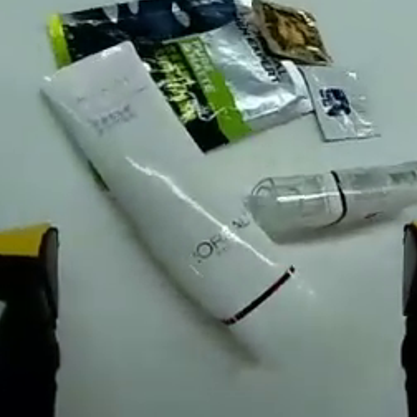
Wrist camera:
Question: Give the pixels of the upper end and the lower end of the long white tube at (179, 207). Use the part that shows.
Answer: (84, 55) and (291, 345)

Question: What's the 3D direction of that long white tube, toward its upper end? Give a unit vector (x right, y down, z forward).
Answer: x=-0.58, y=-0.80, z=0.15

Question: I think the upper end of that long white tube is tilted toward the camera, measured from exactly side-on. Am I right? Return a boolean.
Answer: false

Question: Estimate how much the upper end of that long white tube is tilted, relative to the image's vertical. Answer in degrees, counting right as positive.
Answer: -36

